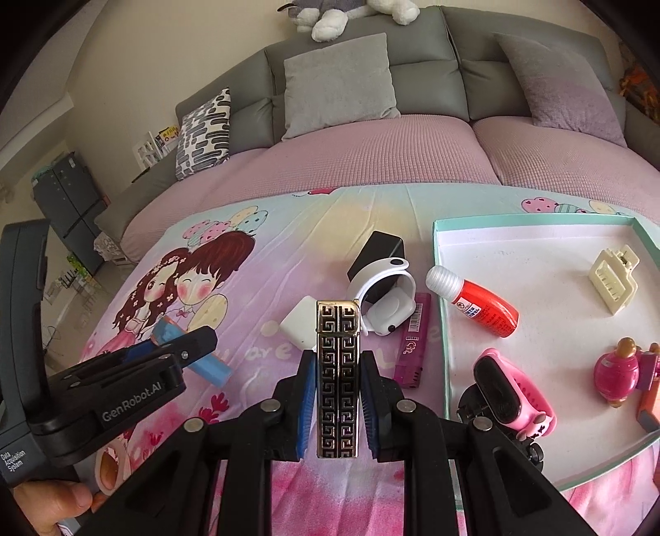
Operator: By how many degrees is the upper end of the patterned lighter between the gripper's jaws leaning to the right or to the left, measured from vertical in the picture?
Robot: To the right by 1°
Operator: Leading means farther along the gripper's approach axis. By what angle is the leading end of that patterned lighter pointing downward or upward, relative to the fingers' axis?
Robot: Upward by 57°
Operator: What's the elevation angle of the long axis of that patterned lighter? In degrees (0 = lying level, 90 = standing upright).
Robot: 22°
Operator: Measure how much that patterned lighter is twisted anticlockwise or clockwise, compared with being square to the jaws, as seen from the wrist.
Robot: Clockwise by 1°
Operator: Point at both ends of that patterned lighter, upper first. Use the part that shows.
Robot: (338,301) and (336,458)
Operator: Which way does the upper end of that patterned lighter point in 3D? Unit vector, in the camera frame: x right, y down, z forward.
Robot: (0.02, -0.92, 0.40)
